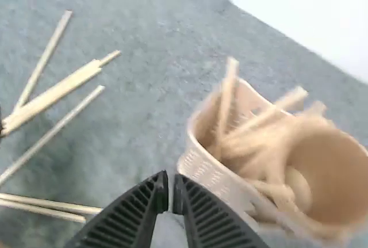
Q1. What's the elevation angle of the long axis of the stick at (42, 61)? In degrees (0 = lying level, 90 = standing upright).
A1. 0°

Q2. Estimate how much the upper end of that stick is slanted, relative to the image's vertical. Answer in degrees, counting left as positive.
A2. -28

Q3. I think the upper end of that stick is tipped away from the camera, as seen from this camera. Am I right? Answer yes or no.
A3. Yes

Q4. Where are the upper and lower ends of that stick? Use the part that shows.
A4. (70, 10) and (15, 112)

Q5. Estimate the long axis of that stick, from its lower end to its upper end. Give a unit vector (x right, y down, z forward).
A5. (0.23, -0.88, 0.41)

